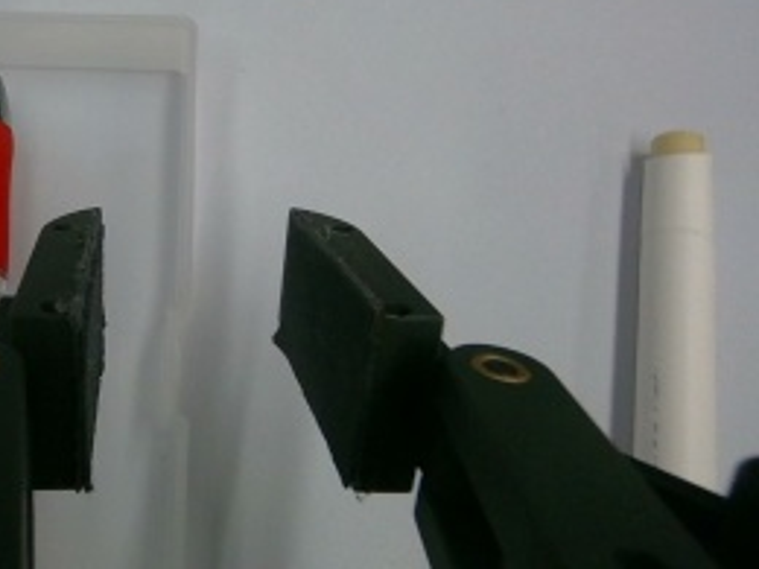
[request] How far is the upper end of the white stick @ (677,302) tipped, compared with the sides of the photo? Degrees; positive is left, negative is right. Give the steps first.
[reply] Ends: upper (680,132); lower (674,479)
Result: -1
